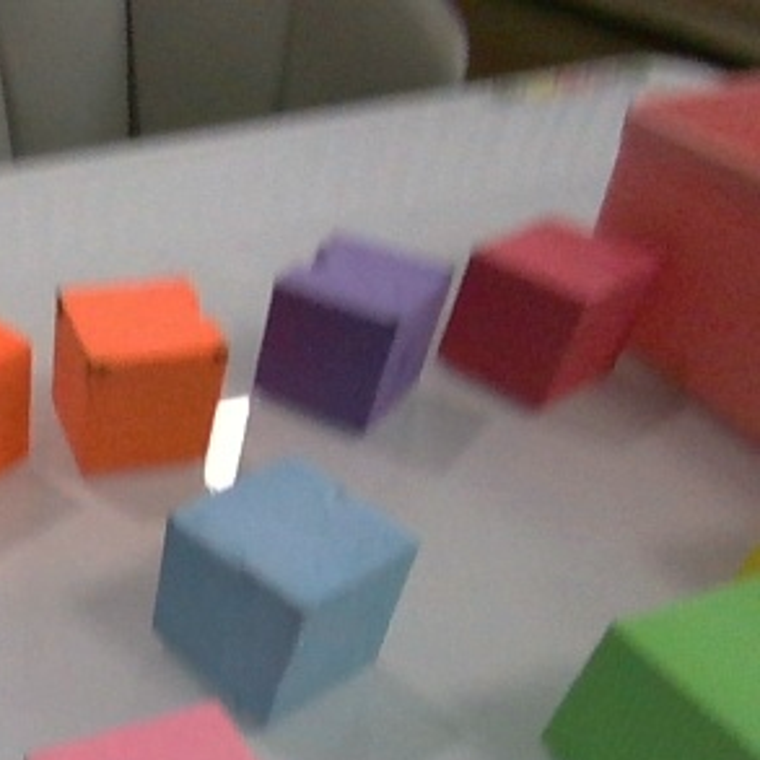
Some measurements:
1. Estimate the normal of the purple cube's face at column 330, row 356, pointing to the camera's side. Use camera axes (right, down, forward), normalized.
(-0.38, 0.41, -0.83)
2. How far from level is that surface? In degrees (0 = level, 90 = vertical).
90 degrees.
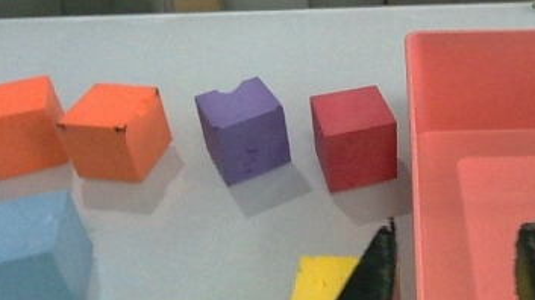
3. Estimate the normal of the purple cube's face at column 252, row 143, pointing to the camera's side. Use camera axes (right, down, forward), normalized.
(0.37, 0.56, -0.74)
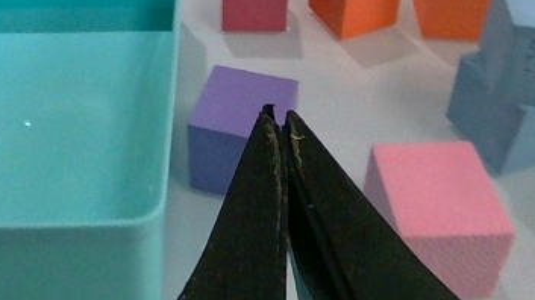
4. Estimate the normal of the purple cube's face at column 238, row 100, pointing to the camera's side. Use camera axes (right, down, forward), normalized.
(0.06, -0.68, -0.73)
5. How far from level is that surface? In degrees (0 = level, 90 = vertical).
1 degree.
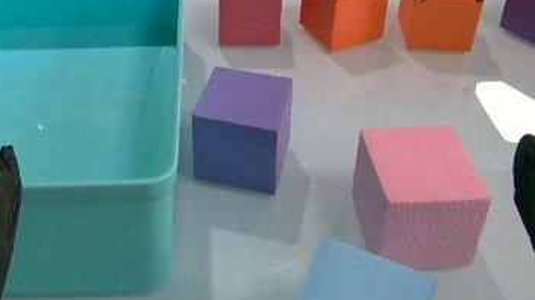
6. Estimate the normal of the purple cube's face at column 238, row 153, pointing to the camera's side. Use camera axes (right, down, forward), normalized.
(-0.19, 0.69, -0.70)
